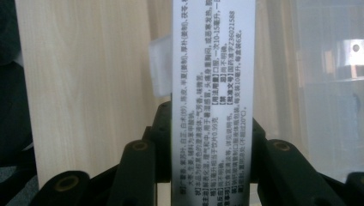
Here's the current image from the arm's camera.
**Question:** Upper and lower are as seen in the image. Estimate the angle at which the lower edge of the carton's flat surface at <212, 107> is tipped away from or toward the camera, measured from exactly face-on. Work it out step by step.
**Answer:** Normal (right, down, forward): [0.02, 0.09, -1.00]
Result: away from the camera by 7°

